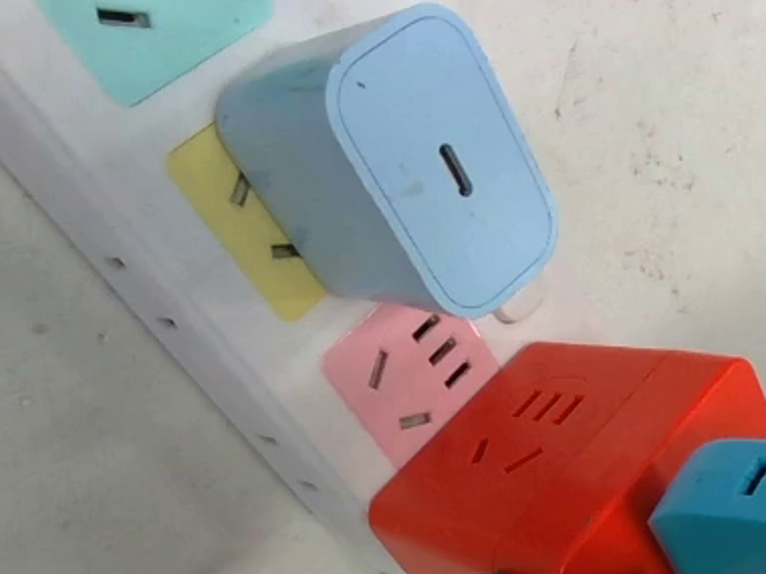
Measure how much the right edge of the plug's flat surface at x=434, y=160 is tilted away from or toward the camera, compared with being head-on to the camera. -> Away by 30°.
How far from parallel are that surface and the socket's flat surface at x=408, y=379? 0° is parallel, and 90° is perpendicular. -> 4°.
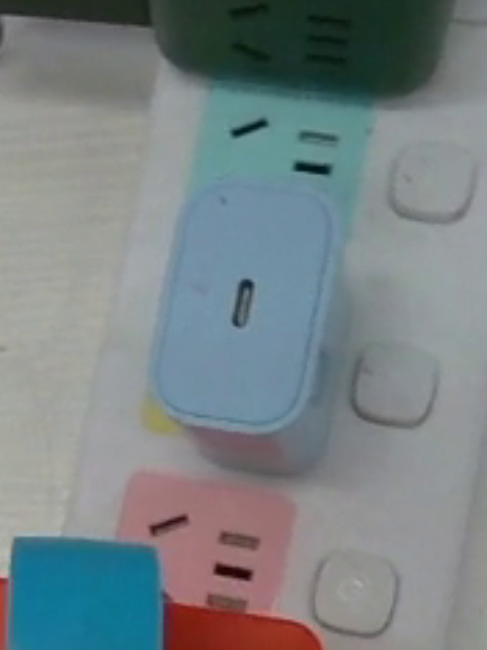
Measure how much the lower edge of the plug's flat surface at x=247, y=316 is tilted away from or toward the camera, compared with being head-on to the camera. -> Toward by 16°.
